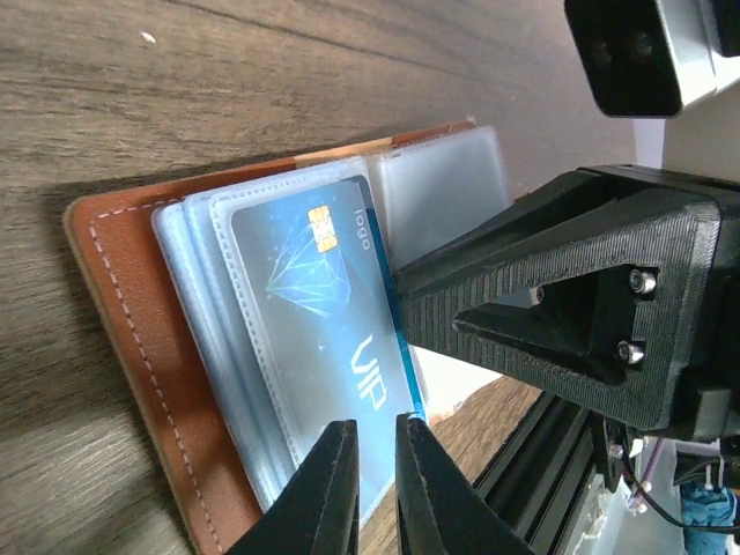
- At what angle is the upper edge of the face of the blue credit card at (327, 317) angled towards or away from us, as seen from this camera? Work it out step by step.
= Normal (right, down, forward): (0.78, -0.06, -0.62)
Result: 0 degrees
